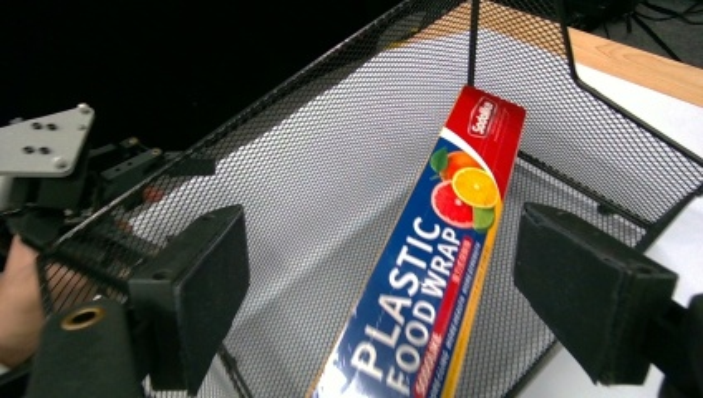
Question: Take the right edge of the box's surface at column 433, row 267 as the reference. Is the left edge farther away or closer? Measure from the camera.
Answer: Closer

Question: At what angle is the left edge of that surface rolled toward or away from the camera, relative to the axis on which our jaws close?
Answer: Toward the camera by 7°

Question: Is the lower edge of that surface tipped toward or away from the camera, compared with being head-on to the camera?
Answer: Toward the camera

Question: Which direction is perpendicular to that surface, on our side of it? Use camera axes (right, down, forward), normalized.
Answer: (0.13, -0.59, -0.80)

